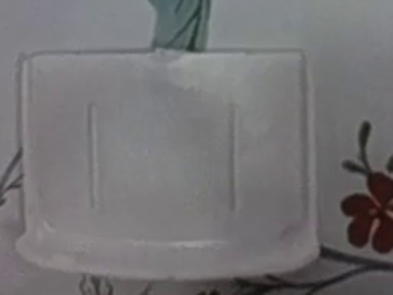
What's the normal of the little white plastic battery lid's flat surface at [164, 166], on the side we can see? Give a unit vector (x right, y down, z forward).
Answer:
[-0.12, 0.07, -0.99]
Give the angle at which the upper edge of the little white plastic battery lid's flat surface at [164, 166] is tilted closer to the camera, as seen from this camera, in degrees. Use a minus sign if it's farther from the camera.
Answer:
6
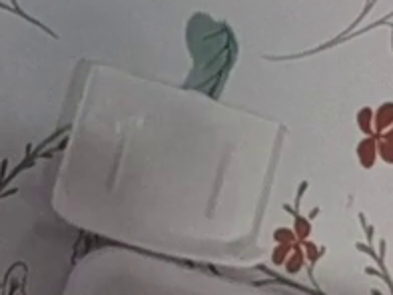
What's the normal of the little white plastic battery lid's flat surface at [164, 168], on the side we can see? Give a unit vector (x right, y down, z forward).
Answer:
[0.30, -0.01, -0.96]
